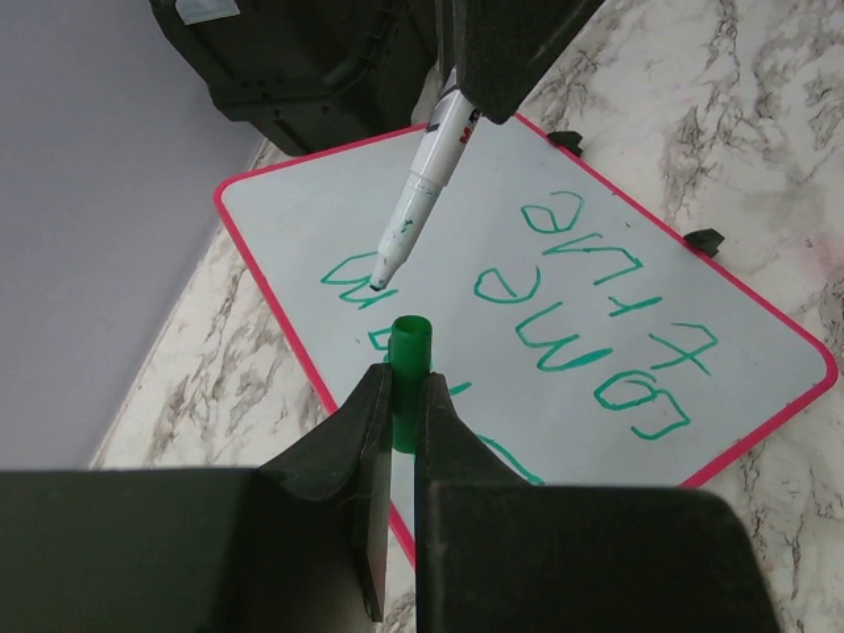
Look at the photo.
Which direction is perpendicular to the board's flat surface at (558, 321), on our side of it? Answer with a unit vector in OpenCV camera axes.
(0.04, -0.64, -0.77)
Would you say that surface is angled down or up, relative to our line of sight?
Up
